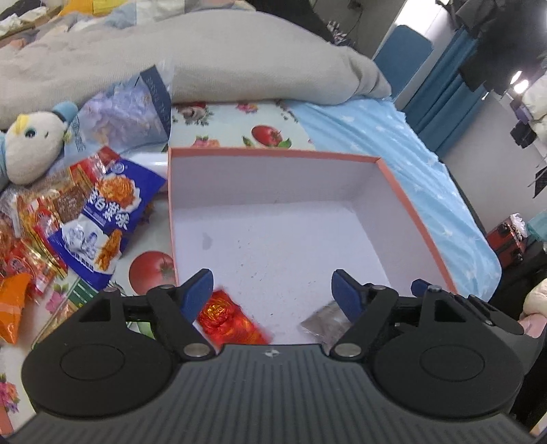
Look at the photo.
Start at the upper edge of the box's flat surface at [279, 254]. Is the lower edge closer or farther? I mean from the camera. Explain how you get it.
Normal (right, down, forward): [0.29, -0.54, -0.79]
Result: closer
